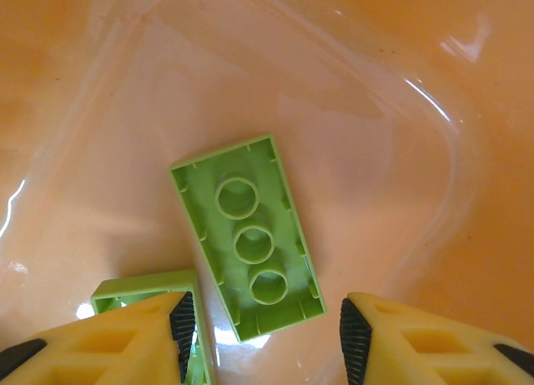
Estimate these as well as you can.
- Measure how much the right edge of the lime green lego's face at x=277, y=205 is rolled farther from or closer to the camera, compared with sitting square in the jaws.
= farther from the camera by 7°
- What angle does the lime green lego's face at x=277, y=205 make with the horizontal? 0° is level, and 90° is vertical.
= 1°
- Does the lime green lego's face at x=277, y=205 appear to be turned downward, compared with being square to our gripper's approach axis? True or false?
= false
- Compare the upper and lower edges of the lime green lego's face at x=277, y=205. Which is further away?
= the lower edge
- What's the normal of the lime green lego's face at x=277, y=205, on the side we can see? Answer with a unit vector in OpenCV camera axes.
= (0.11, 0.27, -0.96)
